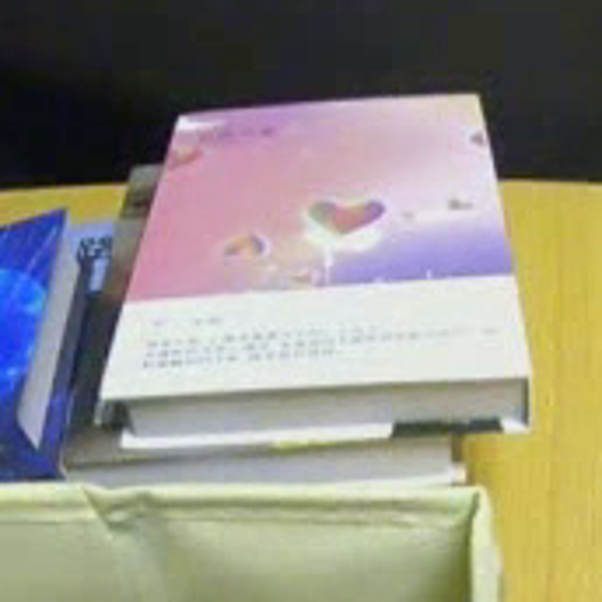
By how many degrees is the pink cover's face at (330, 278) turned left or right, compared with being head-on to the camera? 9 degrees left.
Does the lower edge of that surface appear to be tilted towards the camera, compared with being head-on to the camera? Yep.
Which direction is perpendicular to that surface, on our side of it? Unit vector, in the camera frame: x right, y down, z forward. [-0.12, -0.78, -0.61]
